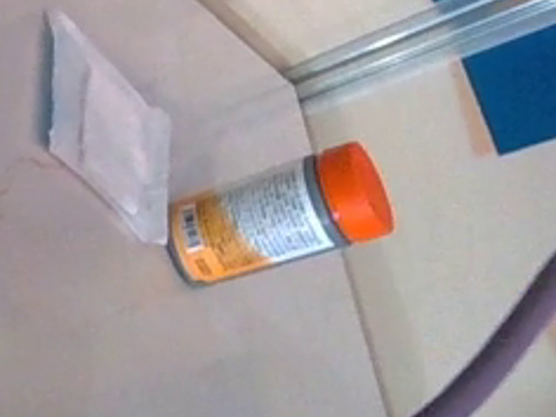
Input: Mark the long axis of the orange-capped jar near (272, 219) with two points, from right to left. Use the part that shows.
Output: (382, 184) and (169, 252)
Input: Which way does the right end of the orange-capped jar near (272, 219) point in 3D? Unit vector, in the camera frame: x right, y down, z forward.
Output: x=0.91, y=-0.32, z=-0.27
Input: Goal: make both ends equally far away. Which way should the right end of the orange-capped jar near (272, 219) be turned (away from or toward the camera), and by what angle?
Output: Turn it 17° away from the camera
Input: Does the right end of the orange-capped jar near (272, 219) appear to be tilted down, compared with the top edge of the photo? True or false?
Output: False
